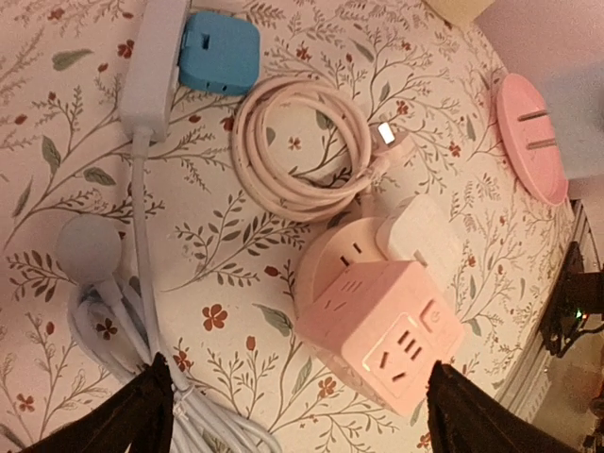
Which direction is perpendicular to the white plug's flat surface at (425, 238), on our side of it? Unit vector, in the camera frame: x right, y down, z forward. [0.38, -0.15, -0.91]
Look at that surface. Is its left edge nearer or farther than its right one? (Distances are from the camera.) Nearer
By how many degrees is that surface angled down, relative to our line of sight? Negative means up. -9
